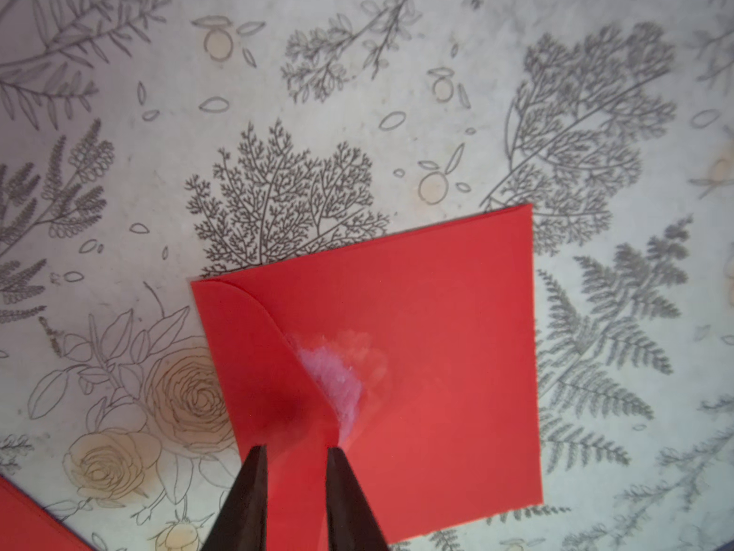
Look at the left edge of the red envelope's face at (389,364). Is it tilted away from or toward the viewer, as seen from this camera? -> Toward.
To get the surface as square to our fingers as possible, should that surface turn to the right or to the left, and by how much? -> Turn it left by 5°.
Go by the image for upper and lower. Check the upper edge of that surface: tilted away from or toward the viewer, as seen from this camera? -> Toward.
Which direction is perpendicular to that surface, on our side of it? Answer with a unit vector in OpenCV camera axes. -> [0.27, 0.21, -0.94]
